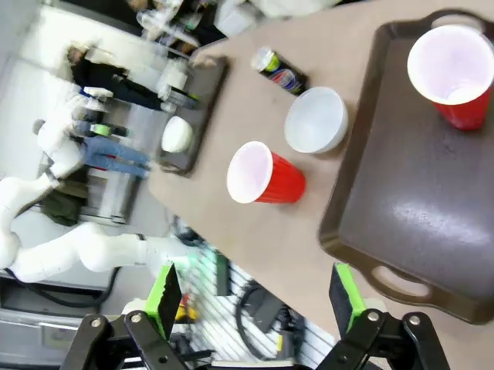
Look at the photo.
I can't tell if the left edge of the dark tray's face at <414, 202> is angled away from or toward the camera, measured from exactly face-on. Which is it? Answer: Away.
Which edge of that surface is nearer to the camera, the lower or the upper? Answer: Lower.
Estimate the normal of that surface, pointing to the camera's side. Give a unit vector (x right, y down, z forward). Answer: x=-0.76, y=-0.20, z=-0.62
